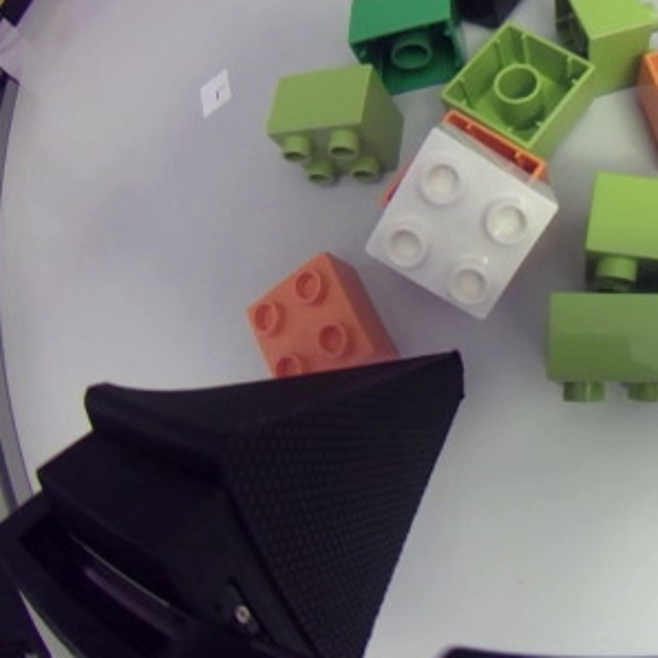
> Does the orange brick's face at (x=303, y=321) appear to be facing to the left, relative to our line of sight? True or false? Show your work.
Normal (right, down, forward): (-0.47, -0.13, -0.88)
Result: true
